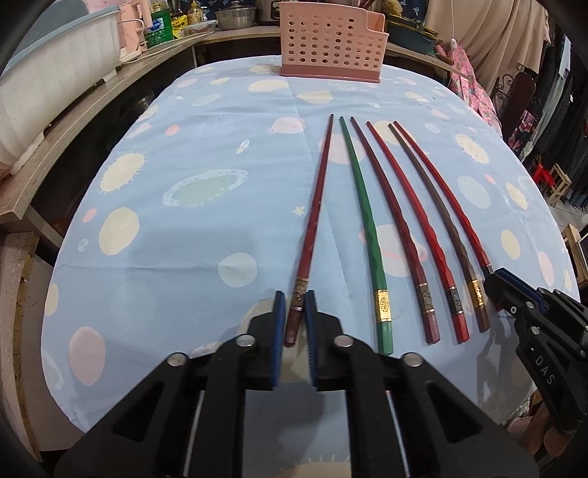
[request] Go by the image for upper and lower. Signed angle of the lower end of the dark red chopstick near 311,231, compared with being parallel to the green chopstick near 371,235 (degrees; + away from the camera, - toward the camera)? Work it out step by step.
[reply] Ends: lower 288,347; upper 331,114
Axis, upper to lower (right, down, forward): x=-0.19, y=0.84, z=-0.50
Other ends: lower 386,355; upper 340,118
Other axis, upper to lower: x=0.00, y=0.86, z=-0.51
Result: -1
